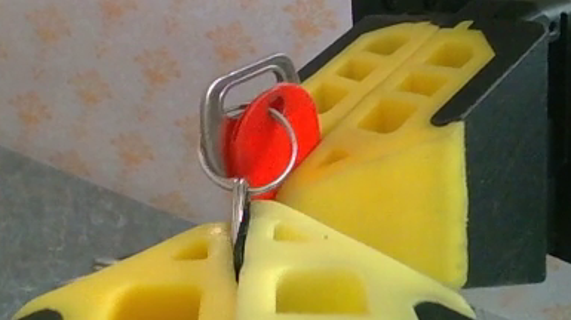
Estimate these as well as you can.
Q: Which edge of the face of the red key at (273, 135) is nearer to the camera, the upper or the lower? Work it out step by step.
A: Normal (right, down, forward): [0.70, 0.24, -0.67]
Result: upper
